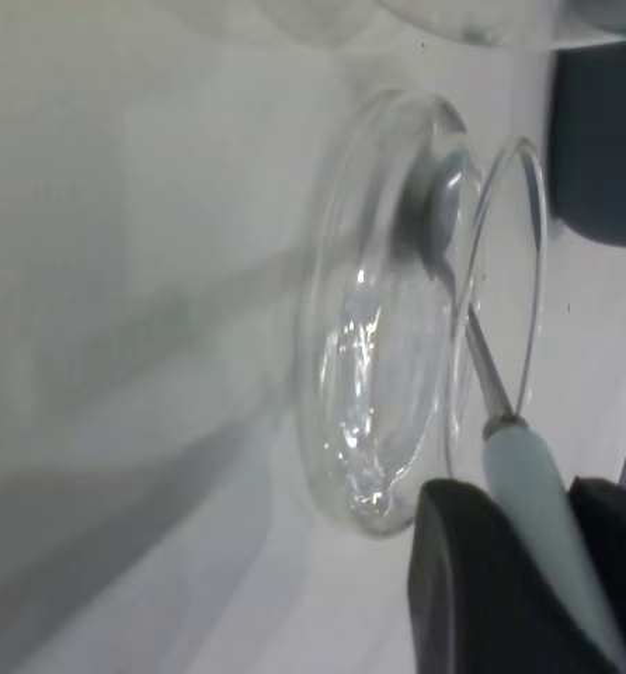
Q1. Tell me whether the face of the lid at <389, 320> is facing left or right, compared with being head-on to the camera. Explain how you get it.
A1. Normal (right, down, forward): [0.90, 0.12, -0.41]
Result: right

